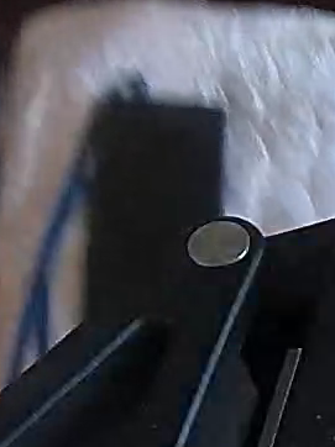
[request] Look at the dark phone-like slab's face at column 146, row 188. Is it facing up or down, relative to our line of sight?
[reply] Up.
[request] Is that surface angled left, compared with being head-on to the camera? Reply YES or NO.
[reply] YES
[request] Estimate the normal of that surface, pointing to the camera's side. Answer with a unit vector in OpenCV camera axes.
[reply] (-0.15, -0.32, -0.94)
